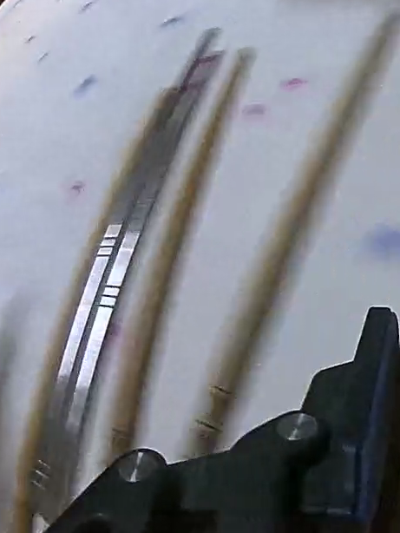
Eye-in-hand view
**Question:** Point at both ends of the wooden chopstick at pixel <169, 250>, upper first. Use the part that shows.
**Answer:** <250, 49> and <115, 457>

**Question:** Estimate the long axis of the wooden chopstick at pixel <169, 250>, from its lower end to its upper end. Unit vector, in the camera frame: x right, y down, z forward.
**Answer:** (0.28, -0.87, 0.40)

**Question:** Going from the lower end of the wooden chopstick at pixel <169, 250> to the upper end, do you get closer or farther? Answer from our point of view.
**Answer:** Farther

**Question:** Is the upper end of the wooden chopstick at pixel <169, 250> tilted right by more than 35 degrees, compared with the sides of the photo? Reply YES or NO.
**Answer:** NO

